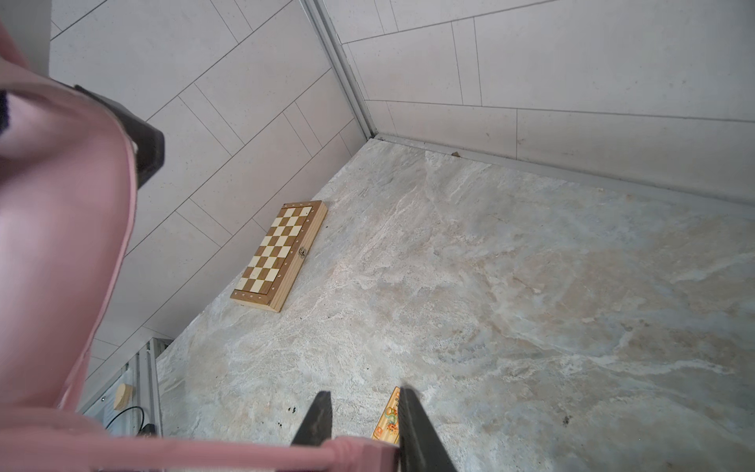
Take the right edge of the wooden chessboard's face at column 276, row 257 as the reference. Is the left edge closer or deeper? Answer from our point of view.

Deeper

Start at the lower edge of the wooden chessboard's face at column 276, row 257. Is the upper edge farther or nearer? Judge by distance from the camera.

Farther

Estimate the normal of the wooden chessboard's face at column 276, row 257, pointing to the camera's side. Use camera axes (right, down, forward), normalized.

x=-0.37, y=-0.61, z=-0.70

